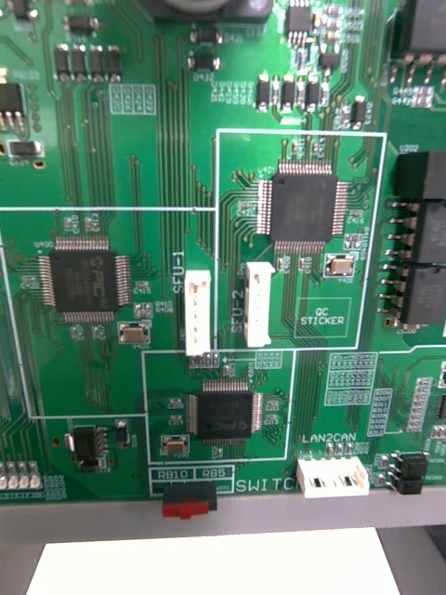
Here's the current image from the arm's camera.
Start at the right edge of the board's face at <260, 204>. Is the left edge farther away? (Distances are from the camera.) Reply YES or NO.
NO
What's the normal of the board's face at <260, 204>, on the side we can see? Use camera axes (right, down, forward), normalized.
x=0.07, y=0.31, z=-0.95
